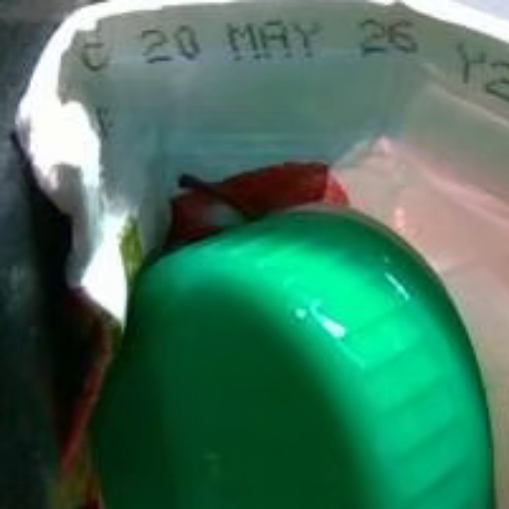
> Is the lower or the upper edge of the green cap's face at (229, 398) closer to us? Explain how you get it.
Normal (right, down, forward): x=-0.48, y=0.26, z=-0.84
Result: Upper.
